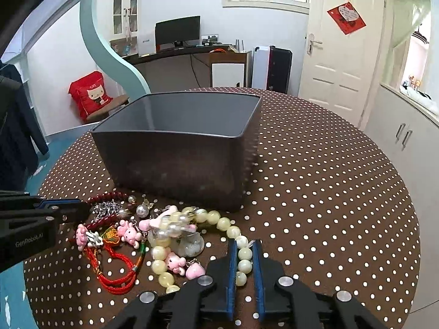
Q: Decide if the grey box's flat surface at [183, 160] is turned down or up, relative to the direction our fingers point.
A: Down
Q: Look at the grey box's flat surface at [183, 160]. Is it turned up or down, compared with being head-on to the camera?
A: Down
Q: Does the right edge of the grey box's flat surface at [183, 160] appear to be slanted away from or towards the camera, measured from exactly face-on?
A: Towards the camera
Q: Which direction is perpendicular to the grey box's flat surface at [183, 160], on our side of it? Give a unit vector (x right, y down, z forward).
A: [-0.28, 0.59, -0.76]
